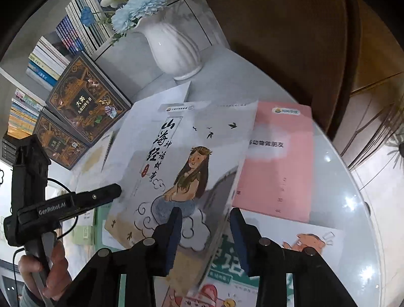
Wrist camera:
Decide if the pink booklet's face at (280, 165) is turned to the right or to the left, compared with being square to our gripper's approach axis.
Left.

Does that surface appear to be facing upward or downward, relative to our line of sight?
Up.

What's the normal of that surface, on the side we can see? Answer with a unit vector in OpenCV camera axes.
(-0.35, -0.51, -0.79)

